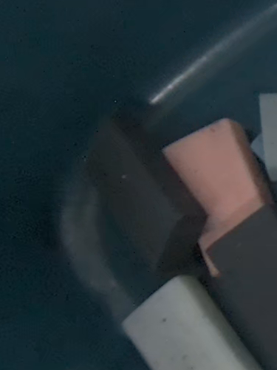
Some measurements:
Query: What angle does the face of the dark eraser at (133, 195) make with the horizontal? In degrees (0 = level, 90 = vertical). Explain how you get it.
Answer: Normal (right, down, forward): [-0.84, 0.01, -0.54]
Up: [-0.64, -0.15, -0.75]
Result: 19°.
